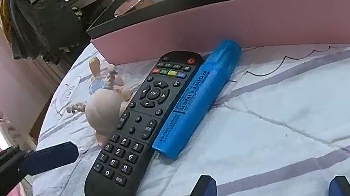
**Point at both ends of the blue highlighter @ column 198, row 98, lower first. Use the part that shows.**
column 164, row 157 and column 235, row 42

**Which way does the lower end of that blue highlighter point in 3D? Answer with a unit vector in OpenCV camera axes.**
[-0.52, 0.79, -0.32]

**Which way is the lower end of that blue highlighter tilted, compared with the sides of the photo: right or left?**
Left

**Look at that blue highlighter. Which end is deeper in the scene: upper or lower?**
Upper

